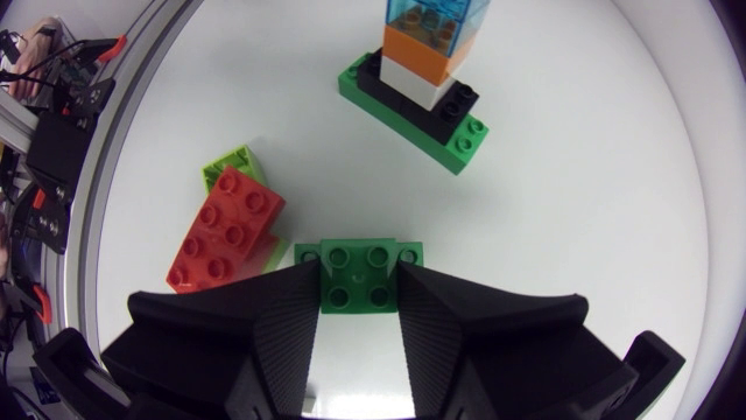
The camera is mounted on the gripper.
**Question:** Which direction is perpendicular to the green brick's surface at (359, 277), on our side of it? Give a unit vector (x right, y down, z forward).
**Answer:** [0.06, -0.14, -0.99]

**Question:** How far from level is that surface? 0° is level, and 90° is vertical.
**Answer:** 5 degrees.

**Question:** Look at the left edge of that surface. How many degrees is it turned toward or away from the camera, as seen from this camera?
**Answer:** 0 degrees.

